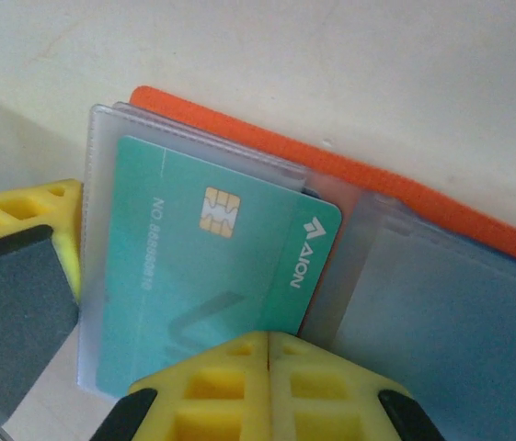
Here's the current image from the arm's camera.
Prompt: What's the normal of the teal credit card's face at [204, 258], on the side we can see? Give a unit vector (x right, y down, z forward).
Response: x=-0.31, y=0.31, z=-0.90

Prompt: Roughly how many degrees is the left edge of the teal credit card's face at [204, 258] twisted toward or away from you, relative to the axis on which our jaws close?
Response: Away from me by 17 deg

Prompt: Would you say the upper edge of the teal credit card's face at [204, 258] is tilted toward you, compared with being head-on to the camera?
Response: Yes

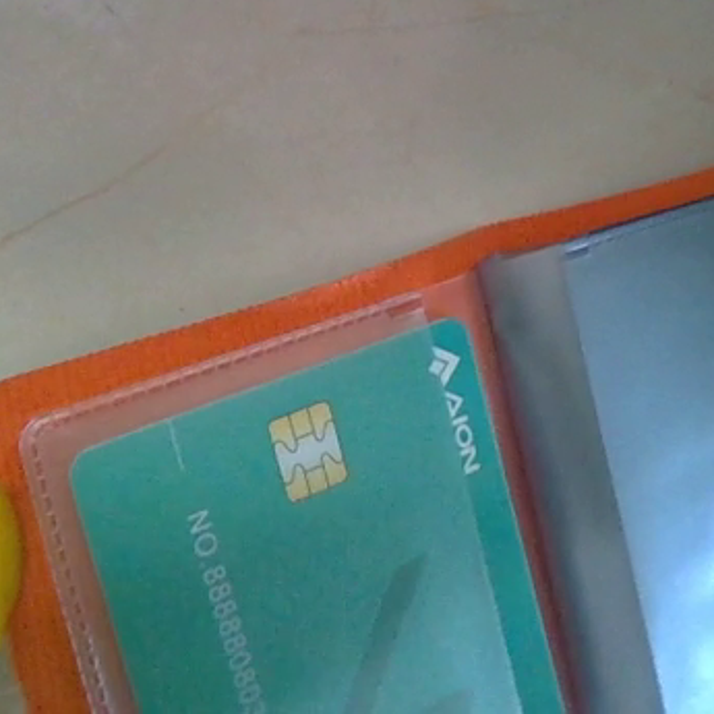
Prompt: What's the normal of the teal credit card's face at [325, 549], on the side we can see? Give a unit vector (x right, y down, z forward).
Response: x=0.31, y=0.13, z=-0.94

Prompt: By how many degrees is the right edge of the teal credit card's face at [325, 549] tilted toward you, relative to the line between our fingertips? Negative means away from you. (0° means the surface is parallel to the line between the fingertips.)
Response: -22

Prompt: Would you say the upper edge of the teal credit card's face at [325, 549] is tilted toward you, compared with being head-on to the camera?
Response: Yes

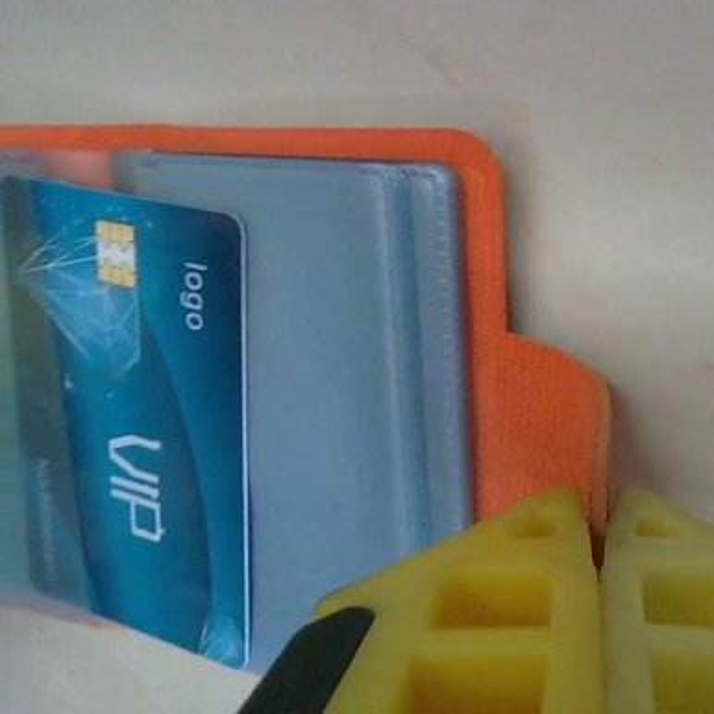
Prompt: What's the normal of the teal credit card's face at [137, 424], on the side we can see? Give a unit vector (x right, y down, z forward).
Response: x=-0.58, y=0.25, z=-0.78

